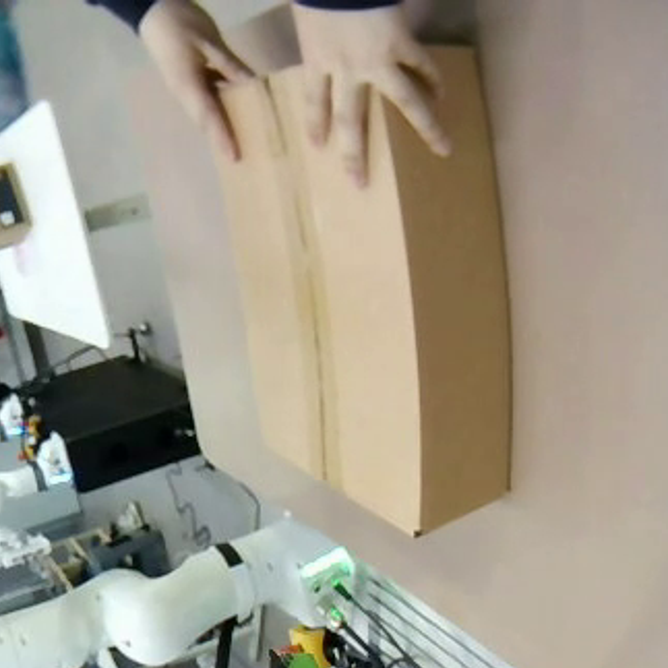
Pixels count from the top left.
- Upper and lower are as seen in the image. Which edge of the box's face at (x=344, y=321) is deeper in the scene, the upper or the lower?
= the lower edge
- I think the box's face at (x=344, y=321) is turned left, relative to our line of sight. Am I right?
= yep
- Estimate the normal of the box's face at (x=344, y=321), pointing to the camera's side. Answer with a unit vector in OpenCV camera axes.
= [-0.80, 0.24, -0.55]
